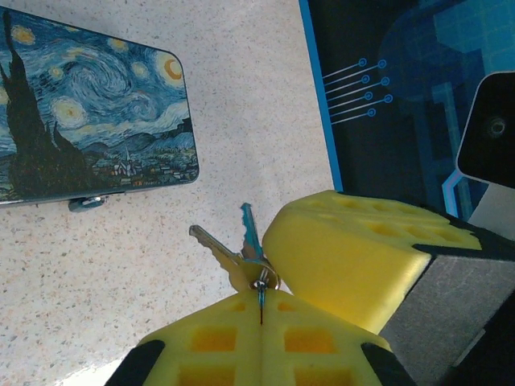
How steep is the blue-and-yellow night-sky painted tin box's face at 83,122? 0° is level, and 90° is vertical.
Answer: 0°
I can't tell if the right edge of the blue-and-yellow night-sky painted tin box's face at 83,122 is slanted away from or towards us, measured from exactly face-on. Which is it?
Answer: away from us
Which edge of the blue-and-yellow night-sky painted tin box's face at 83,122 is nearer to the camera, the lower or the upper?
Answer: the lower edge
